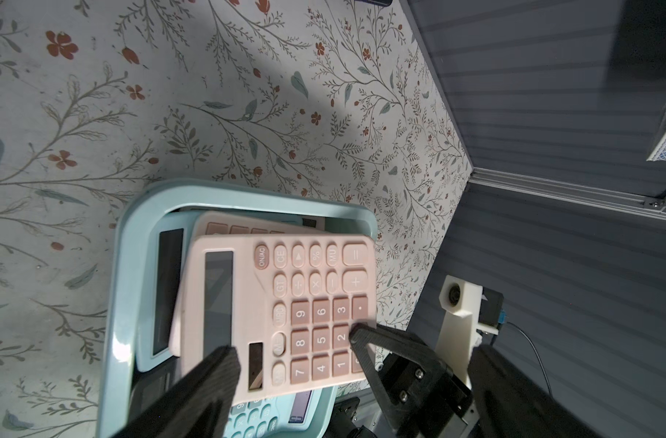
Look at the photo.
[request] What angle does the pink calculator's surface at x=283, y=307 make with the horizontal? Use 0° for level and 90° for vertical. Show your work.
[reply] Normal (right, down, forward): x=0.32, y=-0.02, z=-0.95
Up: x=0.64, y=0.28, z=-0.71
Result: 29°.
